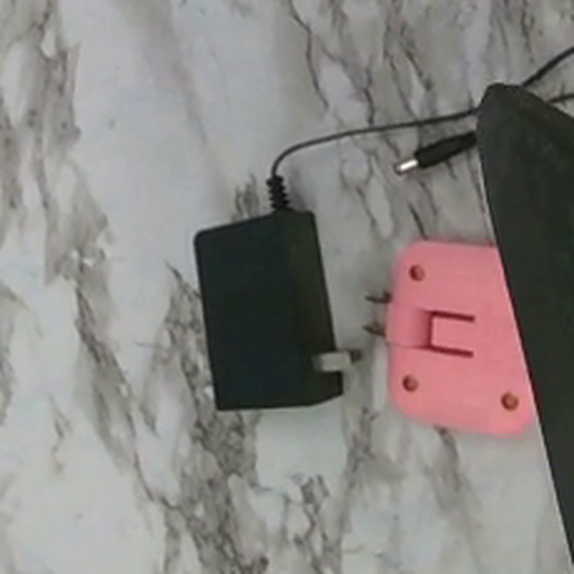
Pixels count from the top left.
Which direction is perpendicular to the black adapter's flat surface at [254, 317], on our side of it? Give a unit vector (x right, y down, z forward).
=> x=-0.49, y=0.08, z=-0.87
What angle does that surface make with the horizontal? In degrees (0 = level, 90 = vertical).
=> 3 degrees
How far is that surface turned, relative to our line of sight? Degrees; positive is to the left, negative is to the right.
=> 32
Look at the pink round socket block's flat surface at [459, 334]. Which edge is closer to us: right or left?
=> the right edge
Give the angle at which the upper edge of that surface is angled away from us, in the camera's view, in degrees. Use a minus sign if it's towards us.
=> -7
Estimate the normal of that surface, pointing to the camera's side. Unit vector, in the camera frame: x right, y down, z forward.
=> x=-0.38, y=0.07, z=-0.92
